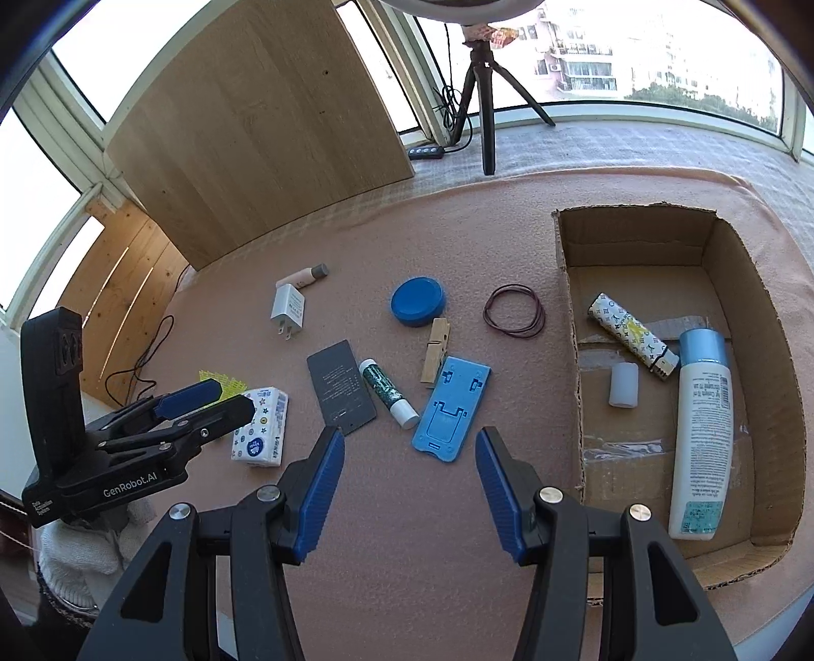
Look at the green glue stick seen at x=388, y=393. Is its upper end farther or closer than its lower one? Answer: farther
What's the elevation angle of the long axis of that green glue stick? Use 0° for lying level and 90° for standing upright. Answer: 1 deg
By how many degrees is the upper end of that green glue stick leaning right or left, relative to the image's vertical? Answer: left by 36 deg
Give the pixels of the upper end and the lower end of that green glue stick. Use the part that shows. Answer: x=364, y=360 and x=413, y=427
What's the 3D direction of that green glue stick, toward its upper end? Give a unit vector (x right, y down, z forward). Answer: x=-0.54, y=-0.58, z=0.61
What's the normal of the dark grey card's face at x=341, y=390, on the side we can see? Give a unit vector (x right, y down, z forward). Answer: x=-0.37, y=-0.51, z=-0.78
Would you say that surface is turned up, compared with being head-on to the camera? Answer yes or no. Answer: yes
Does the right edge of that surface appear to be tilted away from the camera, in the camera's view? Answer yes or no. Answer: no
